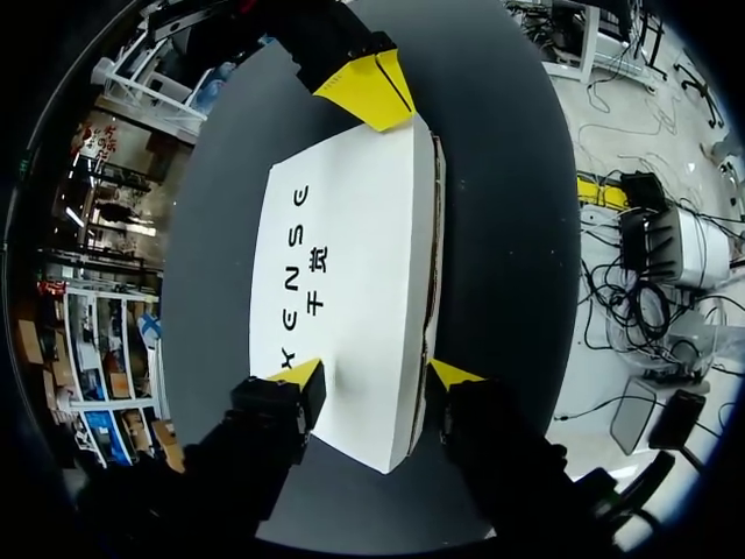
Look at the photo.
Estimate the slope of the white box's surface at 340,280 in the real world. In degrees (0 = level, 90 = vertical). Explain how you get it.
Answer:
Normal (right, down, forward): [-0.57, -0.08, -0.82]
Up: [-0.44, -0.08, -0.89]
Result: 8°
